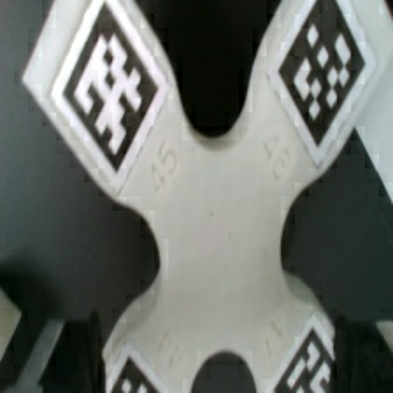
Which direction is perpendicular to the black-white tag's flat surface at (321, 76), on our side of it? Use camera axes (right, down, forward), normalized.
[0.07, 0.29, -0.95]
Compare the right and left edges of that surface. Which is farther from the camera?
right
